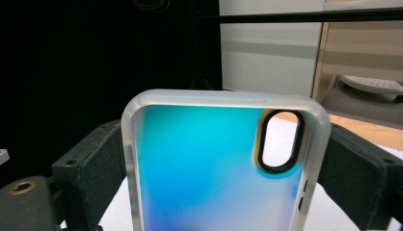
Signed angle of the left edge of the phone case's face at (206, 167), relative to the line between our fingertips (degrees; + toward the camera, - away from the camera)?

2

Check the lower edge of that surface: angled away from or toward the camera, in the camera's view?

away

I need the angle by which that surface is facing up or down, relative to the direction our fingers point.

down by 1°

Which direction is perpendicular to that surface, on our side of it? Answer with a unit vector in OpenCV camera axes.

x=0.06, y=0.33, z=-0.94

